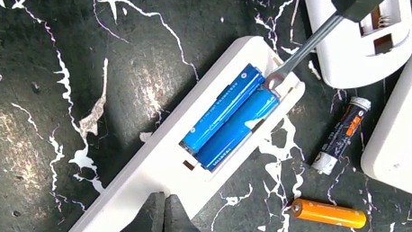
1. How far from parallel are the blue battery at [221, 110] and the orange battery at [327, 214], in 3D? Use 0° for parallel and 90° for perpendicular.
65 deg
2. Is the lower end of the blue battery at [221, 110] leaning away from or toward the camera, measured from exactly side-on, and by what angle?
4 deg toward
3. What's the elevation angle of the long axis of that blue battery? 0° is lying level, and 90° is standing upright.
4 deg
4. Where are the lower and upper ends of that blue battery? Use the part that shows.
[187, 148] and [257, 69]
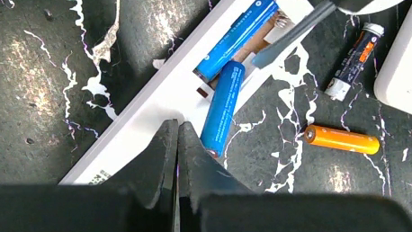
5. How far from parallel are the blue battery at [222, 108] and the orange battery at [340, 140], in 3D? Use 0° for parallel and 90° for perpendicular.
79 deg
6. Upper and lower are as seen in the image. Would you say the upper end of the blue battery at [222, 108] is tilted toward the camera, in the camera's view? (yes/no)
no
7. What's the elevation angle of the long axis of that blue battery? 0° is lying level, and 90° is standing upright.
29 deg
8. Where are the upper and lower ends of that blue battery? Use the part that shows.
[236, 61] and [208, 154]
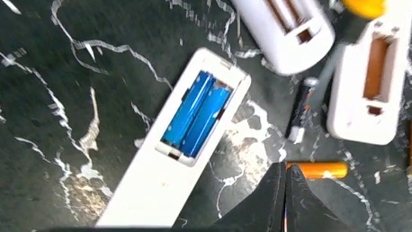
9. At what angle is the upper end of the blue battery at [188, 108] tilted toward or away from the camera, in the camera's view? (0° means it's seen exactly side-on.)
2 deg toward
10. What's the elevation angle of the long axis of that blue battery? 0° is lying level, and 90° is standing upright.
4 deg
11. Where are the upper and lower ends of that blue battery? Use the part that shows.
[208, 73] and [169, 143]
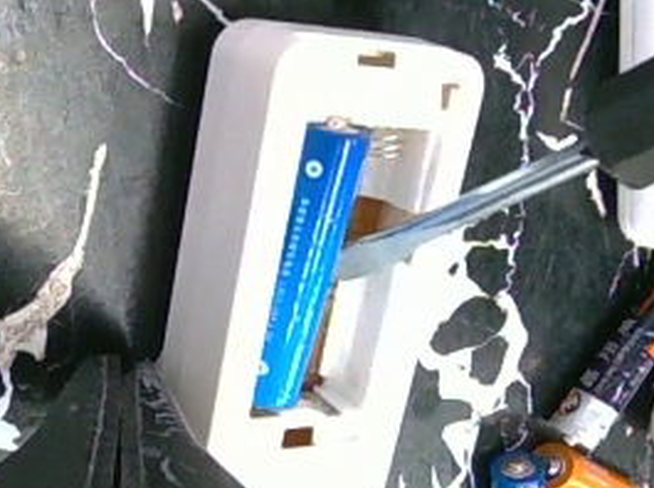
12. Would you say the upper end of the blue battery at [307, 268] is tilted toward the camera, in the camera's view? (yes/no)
yes
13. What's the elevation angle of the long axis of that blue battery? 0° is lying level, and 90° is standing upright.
2 deg
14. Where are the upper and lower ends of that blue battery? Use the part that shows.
[342, 120] and [272, 414]
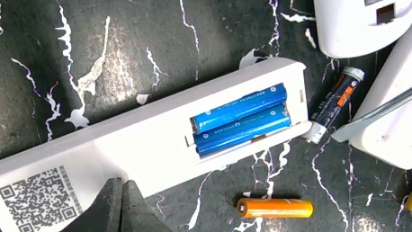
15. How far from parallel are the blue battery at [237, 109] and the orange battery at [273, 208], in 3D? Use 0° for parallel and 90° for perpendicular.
26 deg
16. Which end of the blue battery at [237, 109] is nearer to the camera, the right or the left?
left
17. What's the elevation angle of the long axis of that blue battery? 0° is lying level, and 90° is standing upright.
4 deg
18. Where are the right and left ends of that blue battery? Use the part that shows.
[286, 91] and [191, 127]
